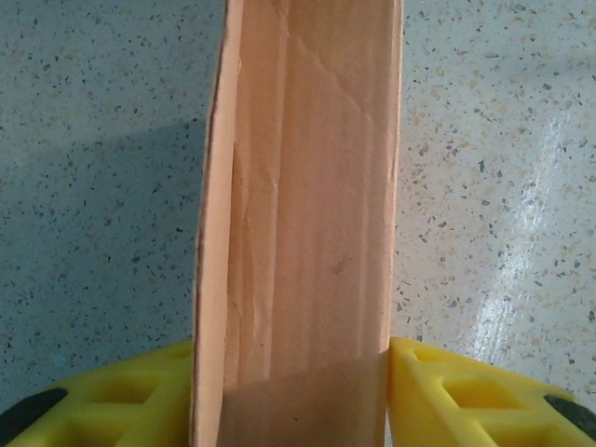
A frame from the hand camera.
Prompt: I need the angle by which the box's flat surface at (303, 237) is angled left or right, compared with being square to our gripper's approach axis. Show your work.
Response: Normal (right, down, forward): x=0.00, y=-0.04, z=-1.00
Fingers: x=0.02, y=-0.46, z=0.89
Result: 1 degree right

